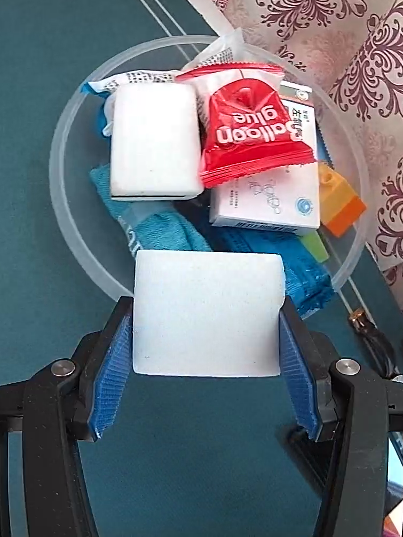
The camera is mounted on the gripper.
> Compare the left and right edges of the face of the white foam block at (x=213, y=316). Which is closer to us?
the left edge
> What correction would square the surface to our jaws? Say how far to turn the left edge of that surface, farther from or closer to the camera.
turn it 6° farther from the camera
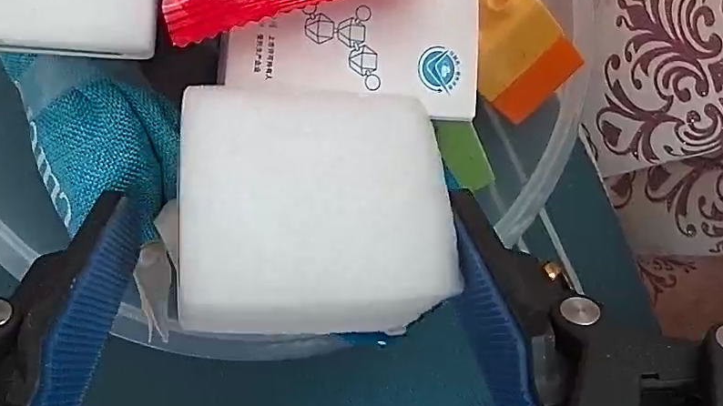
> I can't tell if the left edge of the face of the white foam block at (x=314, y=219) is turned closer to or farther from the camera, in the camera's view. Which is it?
closer to the camera
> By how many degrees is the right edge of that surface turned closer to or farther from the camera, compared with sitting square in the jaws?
7° farther from the camera
